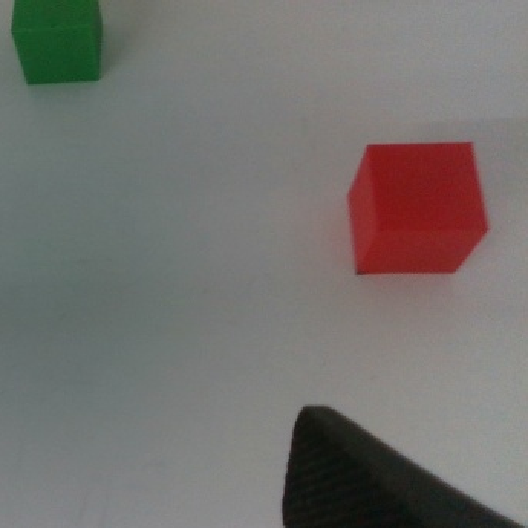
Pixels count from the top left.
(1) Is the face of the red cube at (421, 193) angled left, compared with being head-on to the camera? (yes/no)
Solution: No
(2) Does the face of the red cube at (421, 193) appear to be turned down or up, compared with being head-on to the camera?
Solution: Up
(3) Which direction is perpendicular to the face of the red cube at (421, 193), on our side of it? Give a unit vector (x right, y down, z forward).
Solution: [0.09, -0.38, -0.92]
